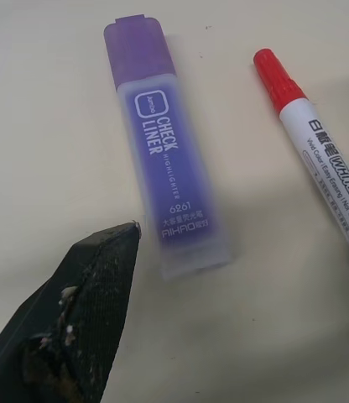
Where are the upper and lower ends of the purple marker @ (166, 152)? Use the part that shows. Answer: (127, 17) and (199, 270)
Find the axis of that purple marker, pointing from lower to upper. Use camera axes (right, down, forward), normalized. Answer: [-0.25, -0.89, 0.37]
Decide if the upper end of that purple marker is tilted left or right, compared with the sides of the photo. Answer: Left
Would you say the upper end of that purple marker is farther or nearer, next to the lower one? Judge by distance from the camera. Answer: Farther
